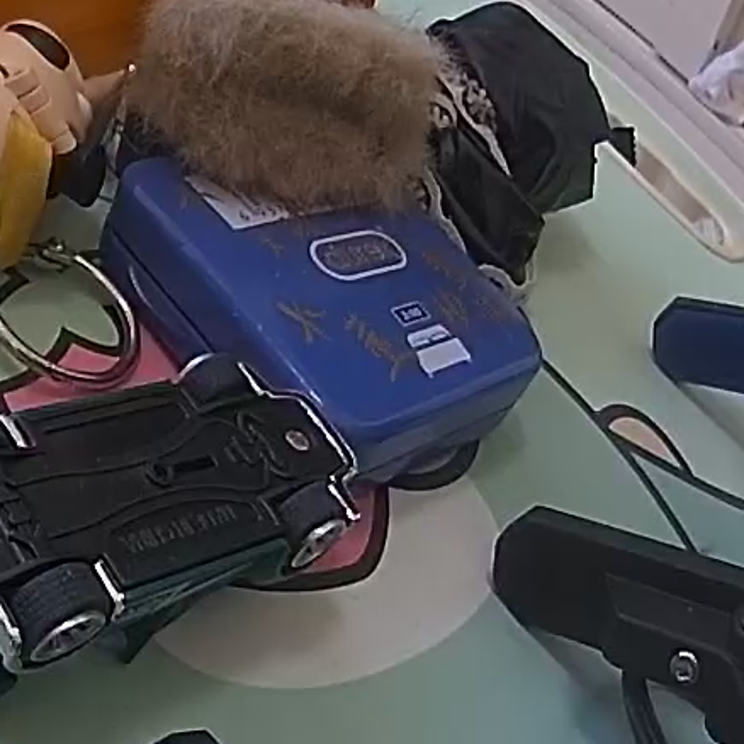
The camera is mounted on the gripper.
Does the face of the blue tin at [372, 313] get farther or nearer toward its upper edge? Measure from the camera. Farther
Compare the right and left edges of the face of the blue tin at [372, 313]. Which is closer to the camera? The left edge
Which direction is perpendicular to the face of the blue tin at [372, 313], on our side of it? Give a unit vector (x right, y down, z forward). [0.46, -0.67, -0.59]
